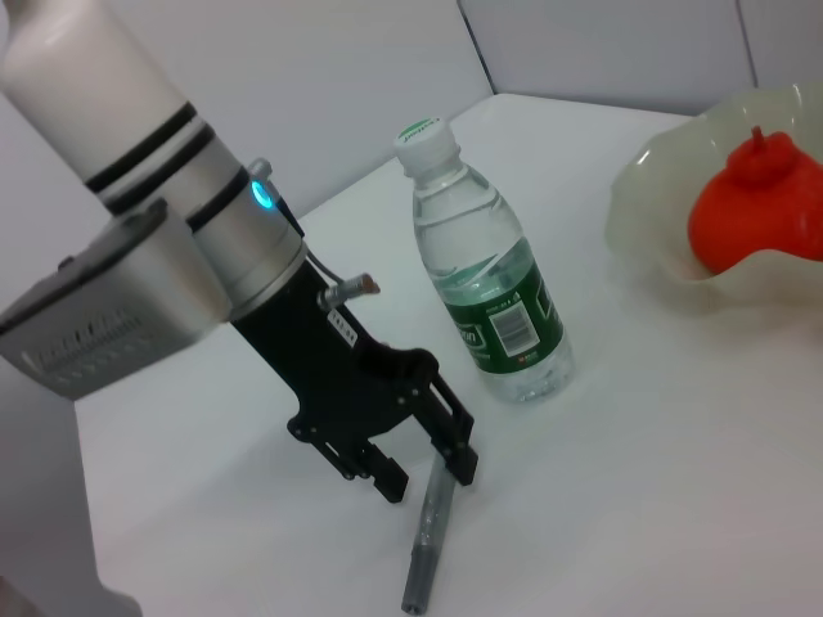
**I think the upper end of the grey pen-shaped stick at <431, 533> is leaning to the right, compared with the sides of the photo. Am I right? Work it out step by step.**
Ends: upper <448, 456>; lower <413, 615>
Result: yes

